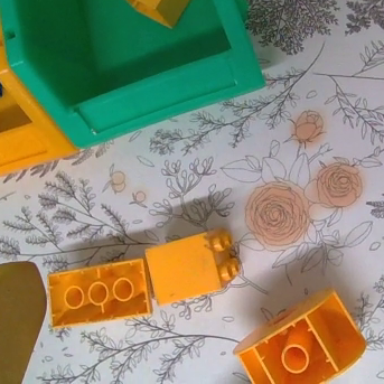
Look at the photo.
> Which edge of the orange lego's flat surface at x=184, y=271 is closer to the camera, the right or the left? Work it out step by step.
Normal (right, down, forward): [-0.32, 0.01, -0.95]
Result: The right edge
